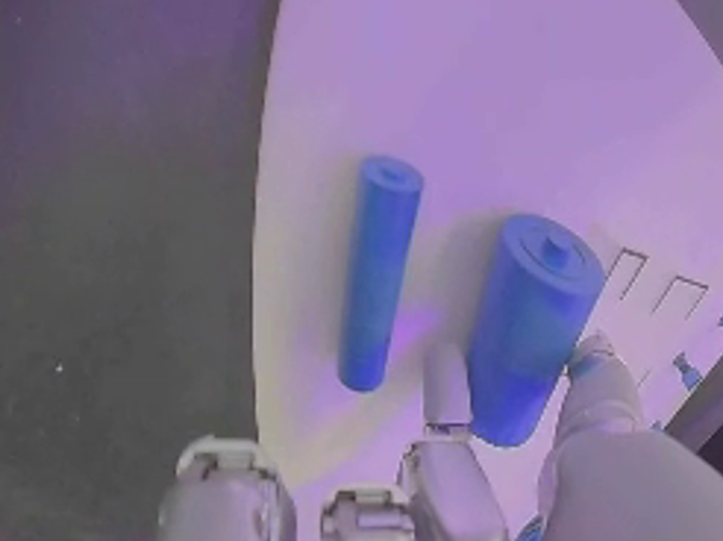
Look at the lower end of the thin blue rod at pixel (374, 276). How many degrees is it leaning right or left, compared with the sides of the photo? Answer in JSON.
{"direction": "left", "degrees": 8}
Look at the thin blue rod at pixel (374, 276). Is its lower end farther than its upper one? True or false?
true
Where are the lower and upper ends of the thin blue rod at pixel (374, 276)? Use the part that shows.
(361, 392) and (392, 158)
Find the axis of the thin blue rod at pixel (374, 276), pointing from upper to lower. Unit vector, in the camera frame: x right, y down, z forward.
[-0.11, 0.84, 0.54]
